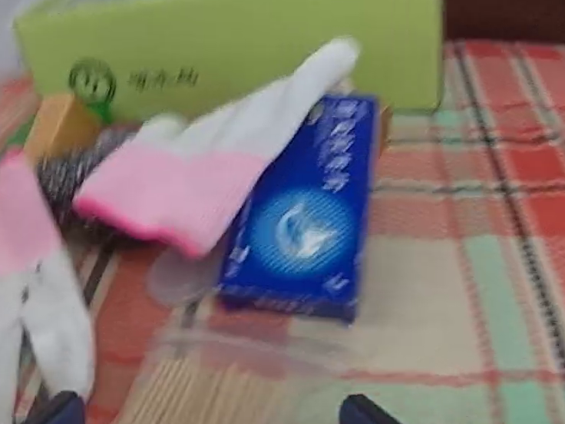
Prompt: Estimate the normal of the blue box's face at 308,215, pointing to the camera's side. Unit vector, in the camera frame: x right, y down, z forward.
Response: x=-0.16, y=-0.53, z=-0.83

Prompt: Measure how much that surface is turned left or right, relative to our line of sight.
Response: 8° left

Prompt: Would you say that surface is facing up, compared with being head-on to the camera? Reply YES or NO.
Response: YES

